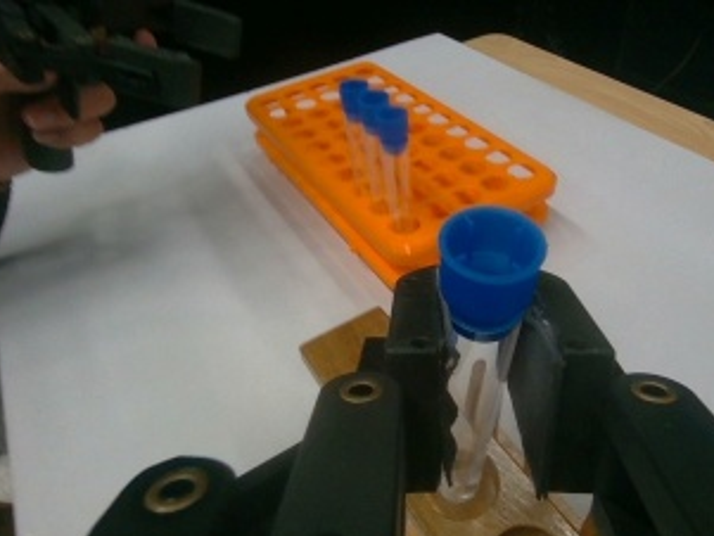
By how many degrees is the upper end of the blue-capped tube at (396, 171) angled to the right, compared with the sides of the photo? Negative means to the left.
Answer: -4
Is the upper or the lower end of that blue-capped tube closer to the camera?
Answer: the upper end
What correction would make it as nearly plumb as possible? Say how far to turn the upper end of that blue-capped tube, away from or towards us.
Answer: turn it away from us by 7°
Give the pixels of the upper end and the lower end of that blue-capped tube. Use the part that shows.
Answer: (391, 107) and (401, 231)
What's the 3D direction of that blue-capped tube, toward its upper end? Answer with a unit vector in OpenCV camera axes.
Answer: (-0.12, -0.64, -0.76)
